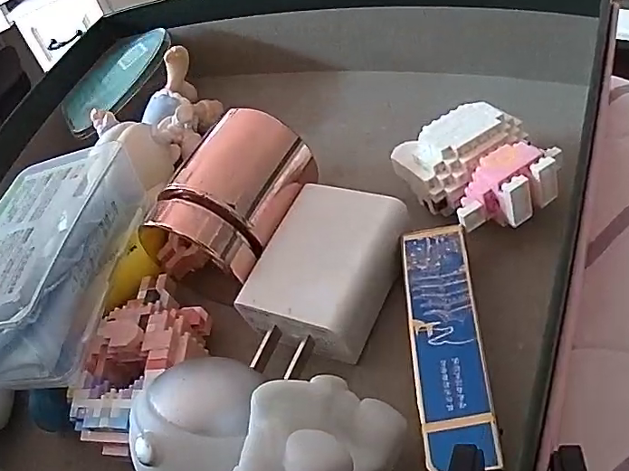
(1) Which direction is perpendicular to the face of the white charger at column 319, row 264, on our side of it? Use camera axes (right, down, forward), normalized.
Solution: [-0.28, -0.61, -0.74]
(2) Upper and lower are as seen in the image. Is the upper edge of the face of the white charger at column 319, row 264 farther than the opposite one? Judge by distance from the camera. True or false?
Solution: True.
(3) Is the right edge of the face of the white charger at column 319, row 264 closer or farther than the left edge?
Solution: Closer.
